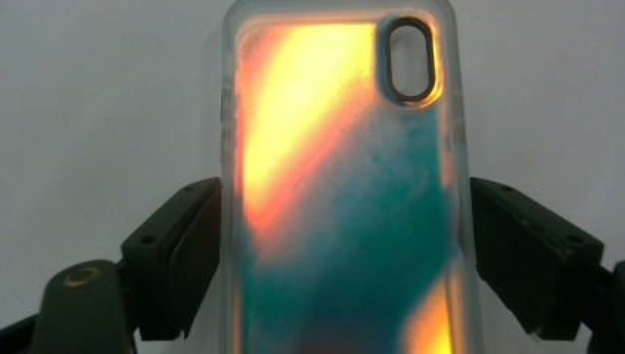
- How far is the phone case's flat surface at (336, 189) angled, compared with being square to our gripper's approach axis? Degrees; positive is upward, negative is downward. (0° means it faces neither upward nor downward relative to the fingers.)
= 25
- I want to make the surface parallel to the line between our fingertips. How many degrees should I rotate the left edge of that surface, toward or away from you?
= 0 deg.
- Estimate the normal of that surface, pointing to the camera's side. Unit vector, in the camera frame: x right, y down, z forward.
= x=0.01, y=-0.13, z=-0.99
